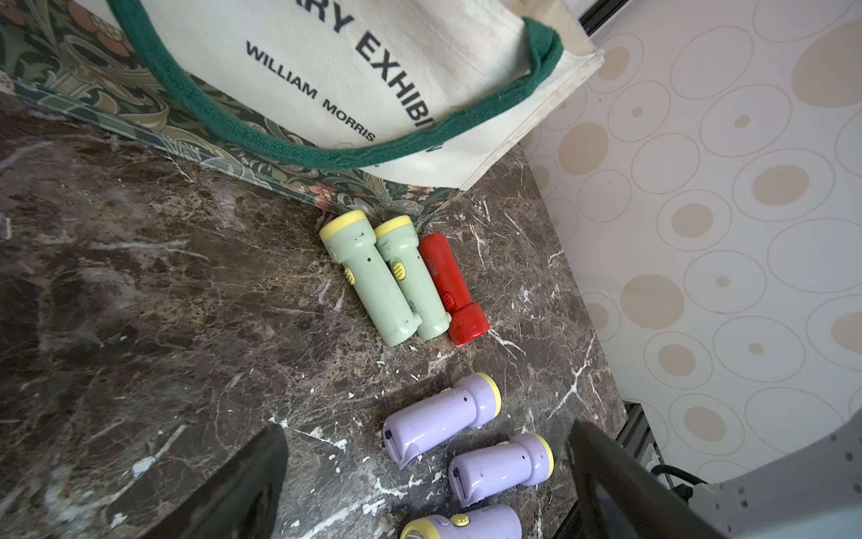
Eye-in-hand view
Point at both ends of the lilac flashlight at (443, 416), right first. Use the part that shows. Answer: (497, 388) and (385, 446)
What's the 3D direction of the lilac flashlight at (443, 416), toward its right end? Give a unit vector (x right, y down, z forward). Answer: x=0.77, y=-0.08, z=0.64
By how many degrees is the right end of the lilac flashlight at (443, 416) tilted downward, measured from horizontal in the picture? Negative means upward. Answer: -28
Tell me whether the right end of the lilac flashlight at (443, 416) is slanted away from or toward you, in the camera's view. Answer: Away from me
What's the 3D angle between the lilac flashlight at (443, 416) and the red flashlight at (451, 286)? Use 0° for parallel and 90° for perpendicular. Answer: 82°
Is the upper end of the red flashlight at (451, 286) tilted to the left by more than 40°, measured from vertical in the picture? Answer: No
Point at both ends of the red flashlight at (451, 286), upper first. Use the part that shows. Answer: (428, 235) and (474, 338)
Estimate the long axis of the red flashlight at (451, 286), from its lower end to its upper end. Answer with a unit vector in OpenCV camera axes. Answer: x=-0.42, y=-0.89, z=0.19
